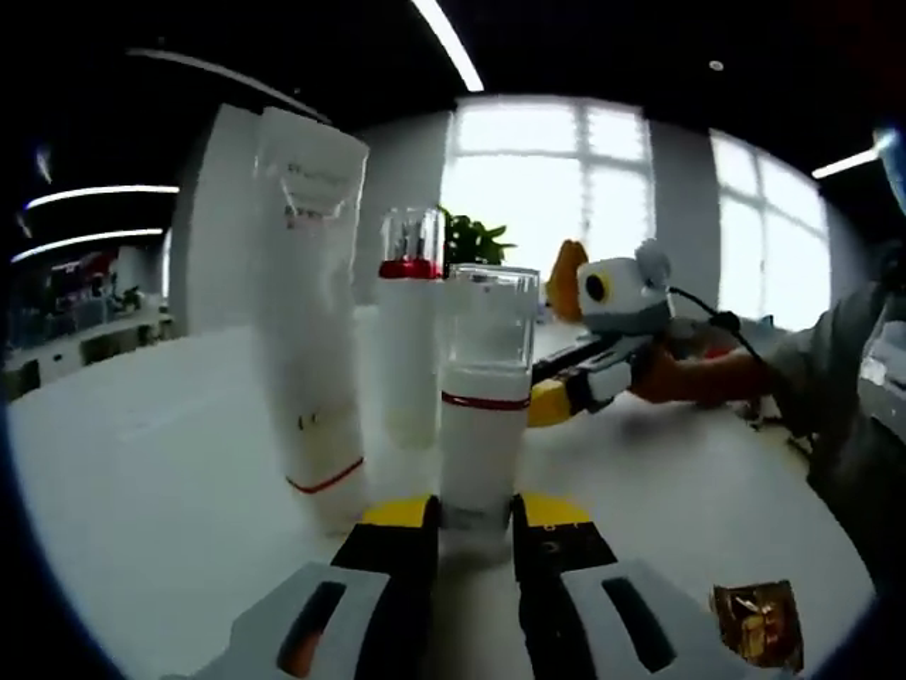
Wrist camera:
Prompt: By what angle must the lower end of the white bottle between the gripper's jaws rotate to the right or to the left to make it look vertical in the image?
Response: turn it 4 degrees to the right

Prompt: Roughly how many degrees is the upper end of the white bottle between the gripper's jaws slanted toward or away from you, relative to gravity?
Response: 3 degrees away from me

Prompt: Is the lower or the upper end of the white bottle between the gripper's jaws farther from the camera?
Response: the lower end

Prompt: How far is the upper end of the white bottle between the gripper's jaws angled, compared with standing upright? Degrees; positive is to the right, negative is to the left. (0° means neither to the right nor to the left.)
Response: -1

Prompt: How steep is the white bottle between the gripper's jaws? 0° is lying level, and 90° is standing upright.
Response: 87 degrees

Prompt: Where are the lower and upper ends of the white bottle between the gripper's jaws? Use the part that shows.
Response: 474,550 and 493,265

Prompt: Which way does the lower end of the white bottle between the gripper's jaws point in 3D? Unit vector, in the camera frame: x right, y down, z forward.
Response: [-0.04, 0.99, 0.14]

